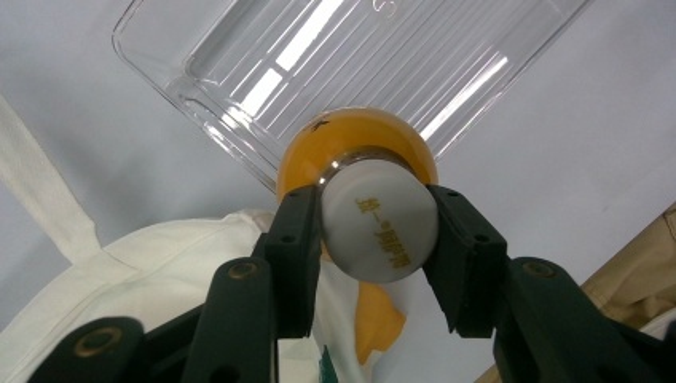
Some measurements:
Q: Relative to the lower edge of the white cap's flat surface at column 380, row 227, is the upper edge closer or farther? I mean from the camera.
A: closer
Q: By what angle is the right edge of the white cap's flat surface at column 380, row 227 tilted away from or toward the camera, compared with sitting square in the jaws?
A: 0 degrees
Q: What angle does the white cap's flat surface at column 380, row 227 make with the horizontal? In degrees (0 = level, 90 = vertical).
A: 4 degrees
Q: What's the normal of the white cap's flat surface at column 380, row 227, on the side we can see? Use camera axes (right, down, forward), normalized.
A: [0.01, 0.14, -0.99]
